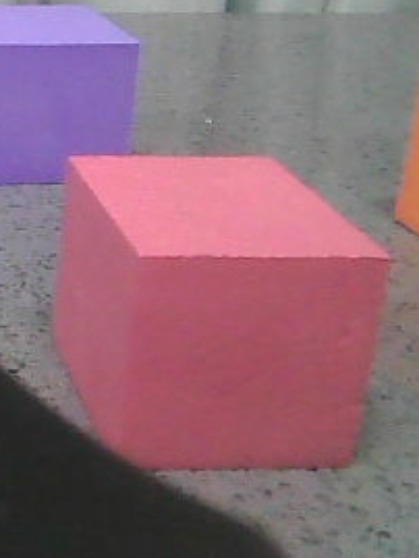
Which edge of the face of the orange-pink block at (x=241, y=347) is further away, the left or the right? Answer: right
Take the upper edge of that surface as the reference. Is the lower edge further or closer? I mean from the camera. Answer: further
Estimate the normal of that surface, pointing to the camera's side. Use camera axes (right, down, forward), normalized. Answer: [0.33, 0.49, -0.81]
